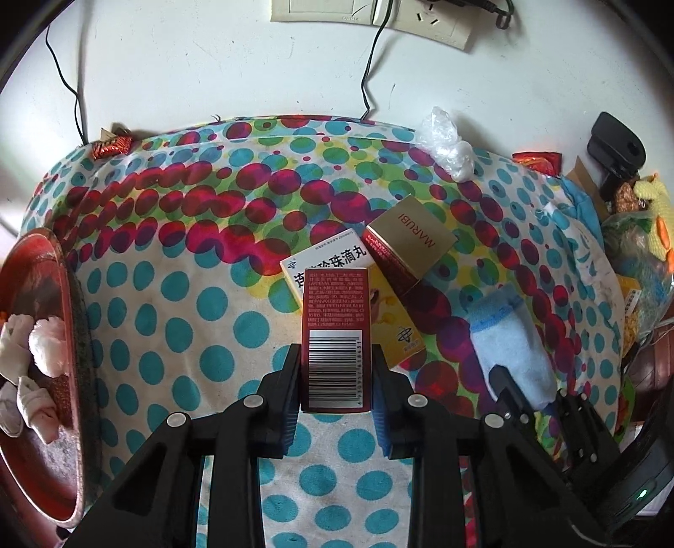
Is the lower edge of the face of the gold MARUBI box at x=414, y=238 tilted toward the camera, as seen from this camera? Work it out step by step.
Normal (right, down, forward): (0.09, -0.38, -0.92)
Result: yes
